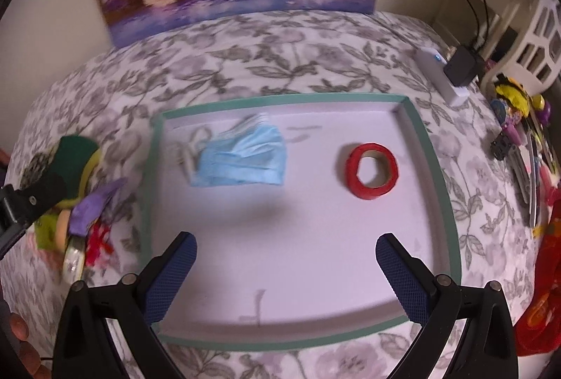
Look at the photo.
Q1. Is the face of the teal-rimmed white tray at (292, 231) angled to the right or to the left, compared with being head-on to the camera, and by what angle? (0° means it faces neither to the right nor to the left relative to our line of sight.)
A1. to the right by 3°

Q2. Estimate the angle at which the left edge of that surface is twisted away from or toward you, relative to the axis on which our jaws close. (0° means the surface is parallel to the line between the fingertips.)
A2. 0°

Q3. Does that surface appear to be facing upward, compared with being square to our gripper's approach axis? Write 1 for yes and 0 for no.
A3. 1

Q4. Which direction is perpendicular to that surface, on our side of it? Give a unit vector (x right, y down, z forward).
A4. [-0.01, -0.30, -0.95]

